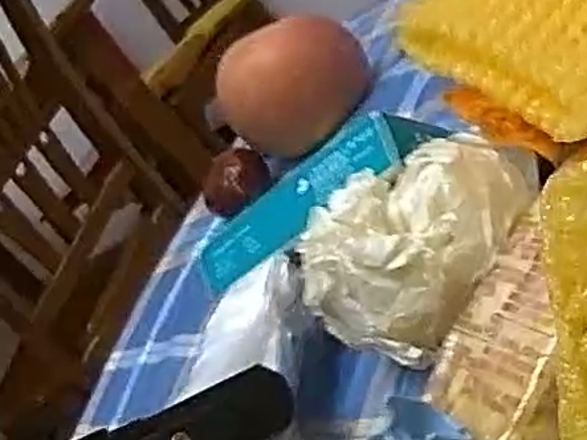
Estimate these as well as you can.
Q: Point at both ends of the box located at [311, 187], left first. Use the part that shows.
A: [202, 276] and [425, 101]
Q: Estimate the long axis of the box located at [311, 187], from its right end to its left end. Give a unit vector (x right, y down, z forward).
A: (-0.68, 0.50, 0.53)
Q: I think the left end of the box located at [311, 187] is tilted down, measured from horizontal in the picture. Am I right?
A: Yes.
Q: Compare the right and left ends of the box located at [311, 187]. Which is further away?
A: The left end.
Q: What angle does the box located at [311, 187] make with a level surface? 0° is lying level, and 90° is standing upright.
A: 0°.
